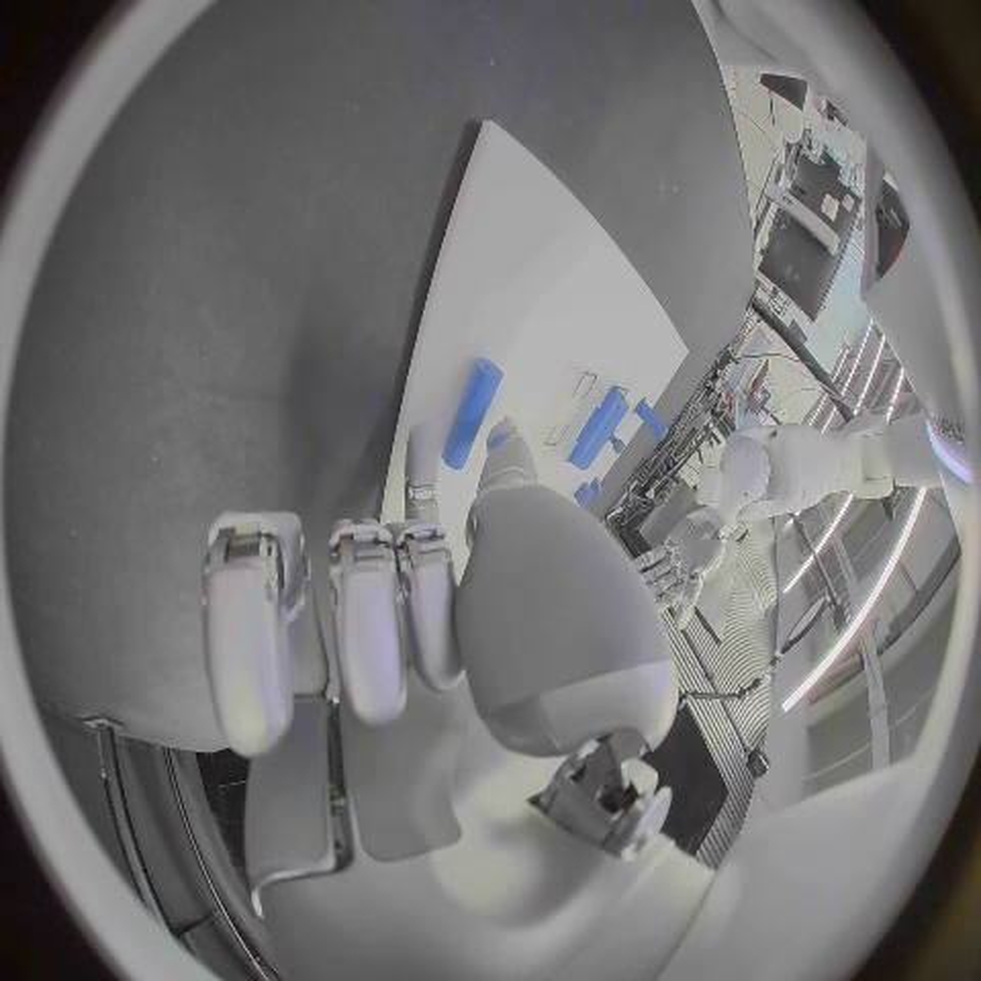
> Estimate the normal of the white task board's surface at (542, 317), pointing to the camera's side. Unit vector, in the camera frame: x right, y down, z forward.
(0.55, 0.69, -0.47)
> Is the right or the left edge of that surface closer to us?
the left edge
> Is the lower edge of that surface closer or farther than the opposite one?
farther
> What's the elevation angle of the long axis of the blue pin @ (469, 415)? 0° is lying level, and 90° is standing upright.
3 degrees
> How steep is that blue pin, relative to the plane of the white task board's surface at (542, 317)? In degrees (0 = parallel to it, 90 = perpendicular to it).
6 degrees
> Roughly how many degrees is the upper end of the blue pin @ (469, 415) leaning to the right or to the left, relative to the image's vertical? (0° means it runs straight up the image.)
22 degrees to the right
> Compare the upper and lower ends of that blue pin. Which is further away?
the lower end
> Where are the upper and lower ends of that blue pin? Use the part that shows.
(491, 363) and (449, 466)
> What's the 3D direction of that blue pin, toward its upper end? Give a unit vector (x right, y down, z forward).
(0.43, -0.63, -0.64)
